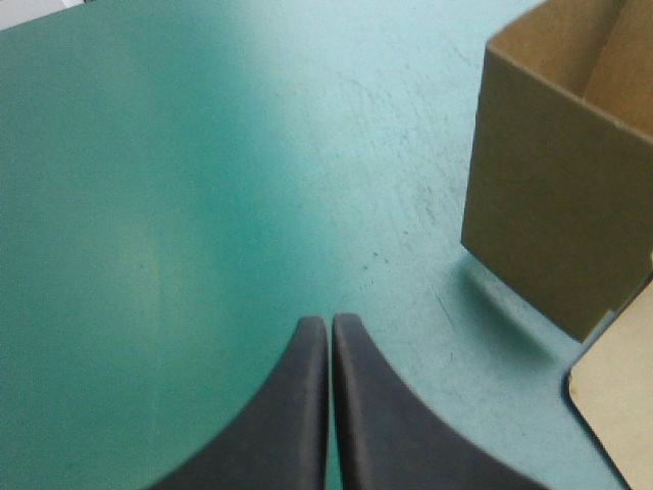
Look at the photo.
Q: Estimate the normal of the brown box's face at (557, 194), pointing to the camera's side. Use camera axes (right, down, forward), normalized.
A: [-0.78, 0.59, -0.19]
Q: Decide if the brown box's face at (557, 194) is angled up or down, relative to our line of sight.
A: Down.
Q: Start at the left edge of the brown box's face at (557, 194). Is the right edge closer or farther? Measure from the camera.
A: Closer.
